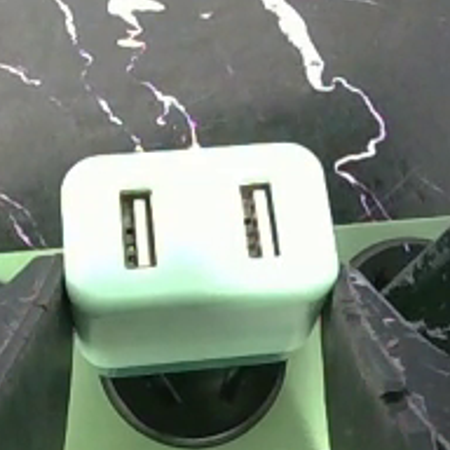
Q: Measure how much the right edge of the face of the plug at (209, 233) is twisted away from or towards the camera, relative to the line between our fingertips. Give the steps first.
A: Normal (right, down, forward): x=0.08, y=-0.33, z=-0.94
Line between the fingertips: x=1.00, y=0.01, z=0.02
Result: 3° away
